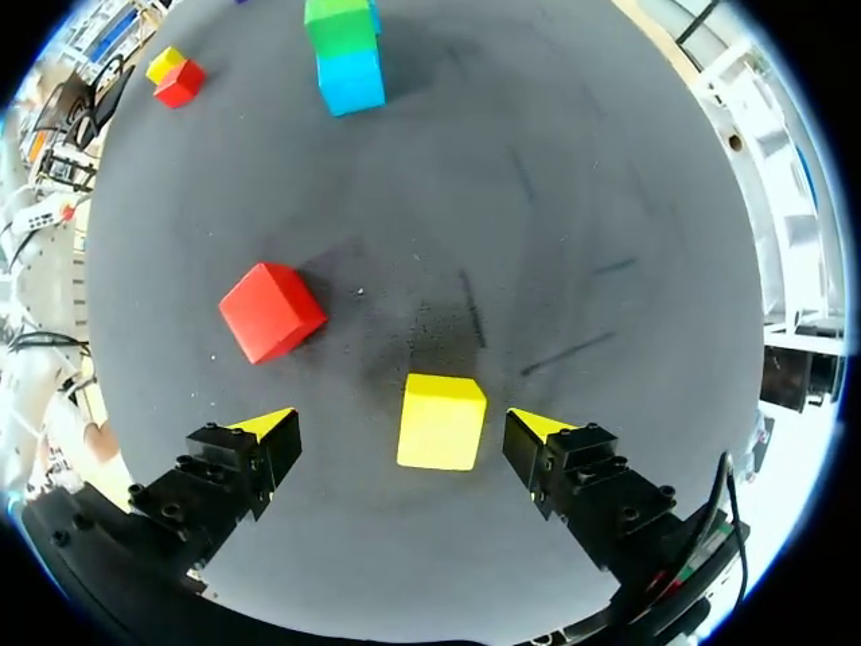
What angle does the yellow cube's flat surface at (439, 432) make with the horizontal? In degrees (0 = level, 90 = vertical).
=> 1°.
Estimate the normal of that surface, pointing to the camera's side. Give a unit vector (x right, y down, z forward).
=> [0.03, 0.04, -1.00]
